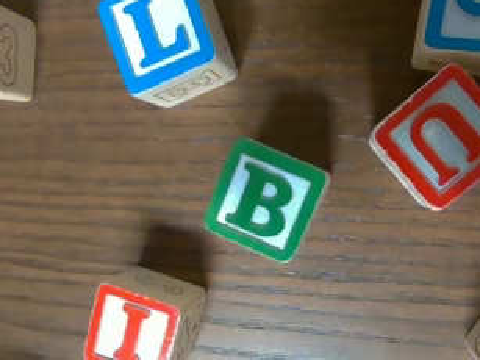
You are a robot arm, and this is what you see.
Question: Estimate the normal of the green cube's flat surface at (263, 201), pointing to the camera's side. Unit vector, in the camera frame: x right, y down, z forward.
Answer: x=-0.22, y=0.00, z=-0.98

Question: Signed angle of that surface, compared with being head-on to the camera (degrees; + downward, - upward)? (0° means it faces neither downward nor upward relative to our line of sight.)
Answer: 2

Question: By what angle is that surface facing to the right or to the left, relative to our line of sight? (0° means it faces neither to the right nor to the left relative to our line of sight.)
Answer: To the left by 10 degrees

